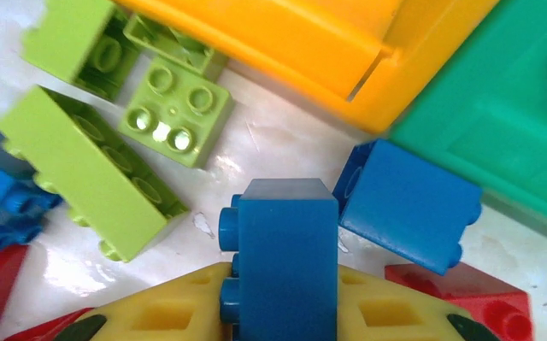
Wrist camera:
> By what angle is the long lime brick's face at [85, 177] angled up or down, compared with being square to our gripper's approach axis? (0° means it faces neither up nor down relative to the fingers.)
Up by 29 deg
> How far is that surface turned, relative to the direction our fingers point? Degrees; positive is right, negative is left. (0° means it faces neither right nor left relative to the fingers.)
-1
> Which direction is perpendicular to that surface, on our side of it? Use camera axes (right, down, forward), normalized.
x=-0.02, y=0.00, z=-1.00
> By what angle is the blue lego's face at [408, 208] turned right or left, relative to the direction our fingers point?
Right by 1 deg
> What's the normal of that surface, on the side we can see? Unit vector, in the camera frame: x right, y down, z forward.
x=0.02, y=-0.01, z=-1.00
